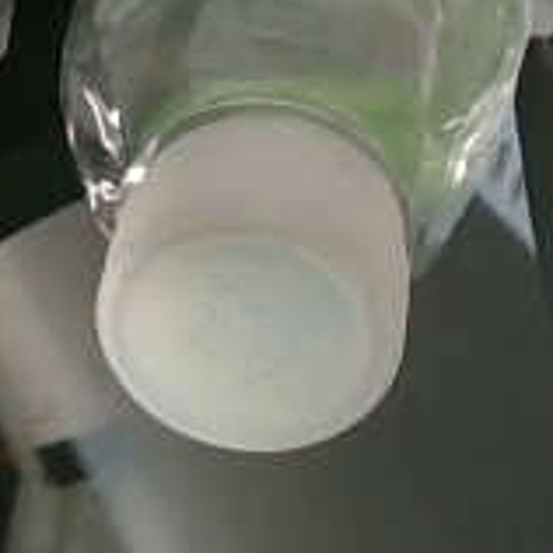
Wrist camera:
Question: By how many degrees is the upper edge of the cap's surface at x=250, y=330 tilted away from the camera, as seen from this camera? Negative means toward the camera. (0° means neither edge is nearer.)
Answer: -37

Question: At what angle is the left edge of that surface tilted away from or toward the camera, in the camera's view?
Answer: 9° away from the camera

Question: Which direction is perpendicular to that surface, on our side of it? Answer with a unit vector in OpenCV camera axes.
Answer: [-0.11, 0.57, -0.81]

